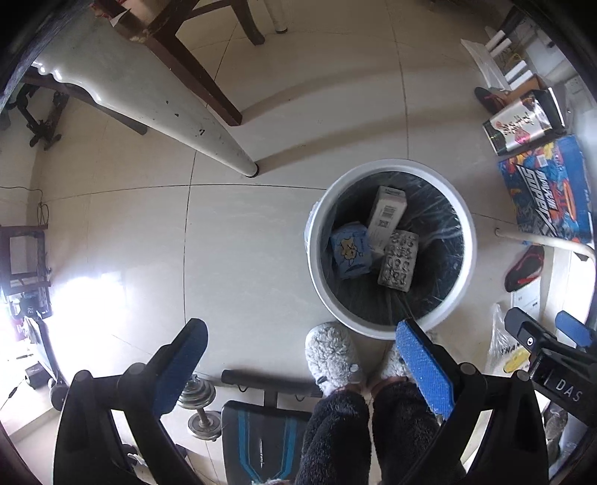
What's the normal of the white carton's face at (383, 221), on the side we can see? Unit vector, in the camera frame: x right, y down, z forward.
[-0.18, 0.79, -0.58]

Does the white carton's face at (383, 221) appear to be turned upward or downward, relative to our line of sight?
Down

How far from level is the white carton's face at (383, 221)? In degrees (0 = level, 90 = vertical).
52°

